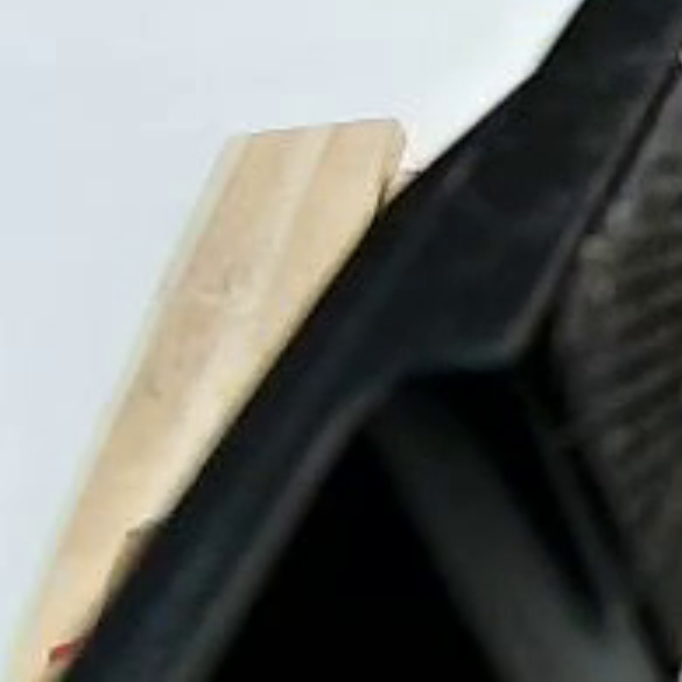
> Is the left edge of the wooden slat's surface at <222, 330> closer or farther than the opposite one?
farther
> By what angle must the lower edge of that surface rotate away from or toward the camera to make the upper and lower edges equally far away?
turn it 31° away from the camera
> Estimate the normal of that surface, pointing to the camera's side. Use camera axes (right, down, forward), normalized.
x=-0.12, y=-0.49, z=-0.86
